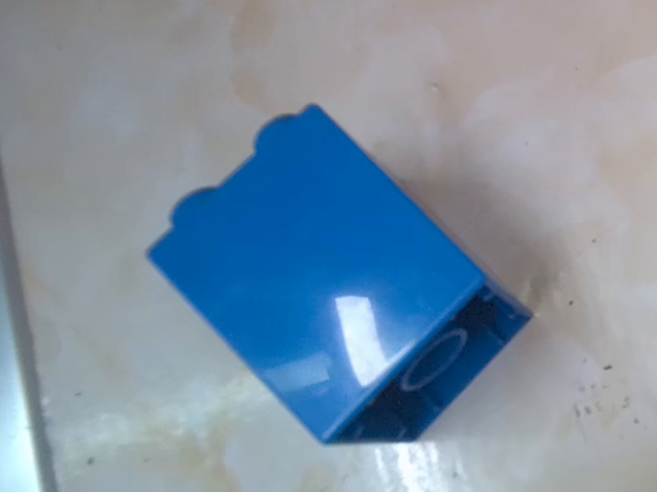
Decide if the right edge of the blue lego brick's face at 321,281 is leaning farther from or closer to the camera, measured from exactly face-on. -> Closer to the camera.
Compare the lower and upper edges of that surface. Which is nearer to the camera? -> The lower edge.
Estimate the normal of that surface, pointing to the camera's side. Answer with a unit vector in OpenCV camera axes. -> [-0.43, -0.25, -0.87]
